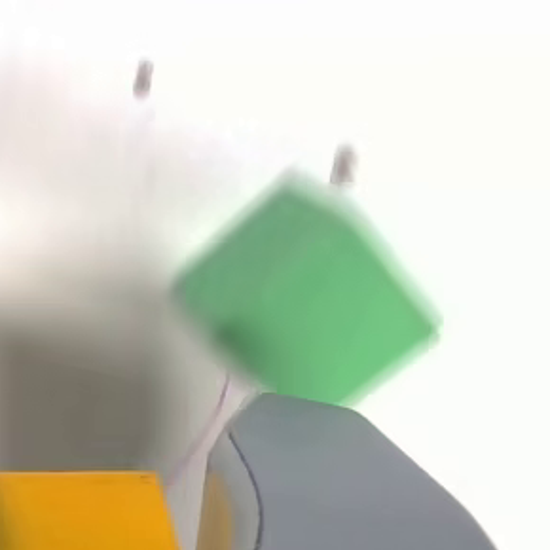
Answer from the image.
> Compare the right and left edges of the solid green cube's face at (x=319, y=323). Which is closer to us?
Left
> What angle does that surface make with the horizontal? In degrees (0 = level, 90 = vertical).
3 deg
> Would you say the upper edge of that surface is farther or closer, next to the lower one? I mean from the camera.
Closer
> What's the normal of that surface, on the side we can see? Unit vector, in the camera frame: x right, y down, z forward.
[0.35, 0.24, -0.91]
